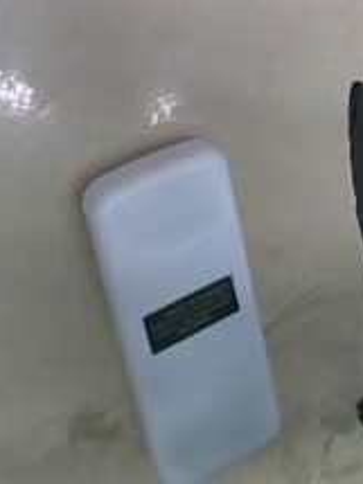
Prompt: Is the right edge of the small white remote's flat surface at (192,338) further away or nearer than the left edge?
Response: Further away

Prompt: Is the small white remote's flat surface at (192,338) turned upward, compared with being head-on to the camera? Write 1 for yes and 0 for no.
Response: 0

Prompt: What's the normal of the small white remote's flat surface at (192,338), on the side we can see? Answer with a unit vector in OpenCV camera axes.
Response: x=0.43, y=0.44, z=-0.79

